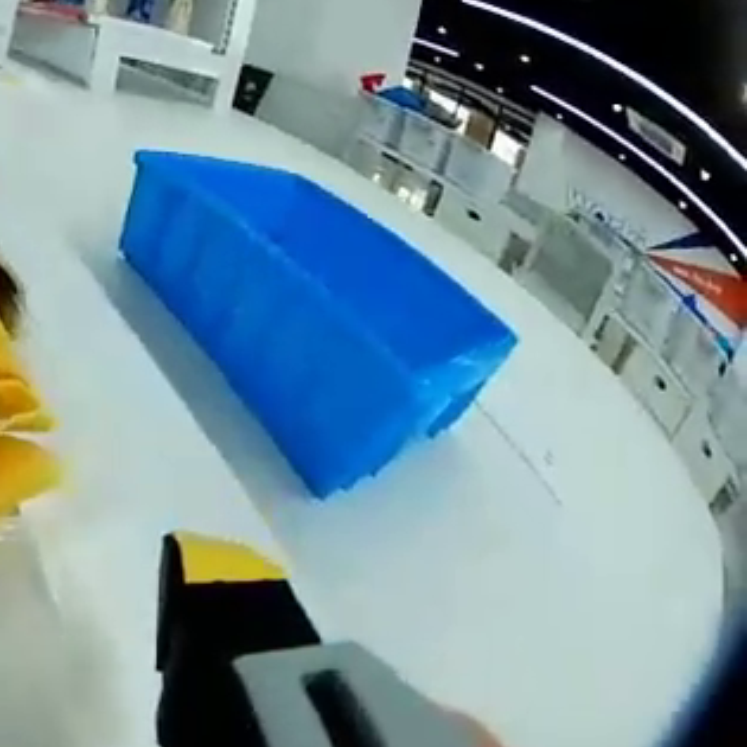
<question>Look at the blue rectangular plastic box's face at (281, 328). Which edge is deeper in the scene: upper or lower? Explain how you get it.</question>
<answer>Normal (right, down, forward): (-0.55, 0.19, -0.81)
Result: the lower edge</answer>
